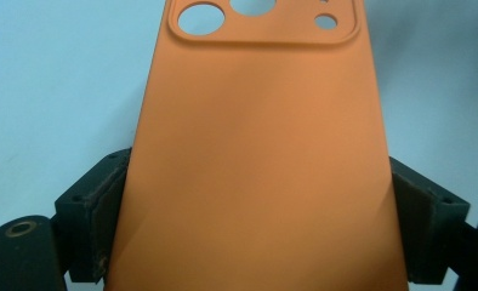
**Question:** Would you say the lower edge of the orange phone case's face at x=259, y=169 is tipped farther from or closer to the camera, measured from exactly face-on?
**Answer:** closer

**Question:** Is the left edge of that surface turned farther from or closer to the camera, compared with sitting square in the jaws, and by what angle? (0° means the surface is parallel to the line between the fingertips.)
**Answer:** farther by 2 deg

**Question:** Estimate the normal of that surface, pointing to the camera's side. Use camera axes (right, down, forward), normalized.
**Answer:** (0.03, -0.31, -0.95)

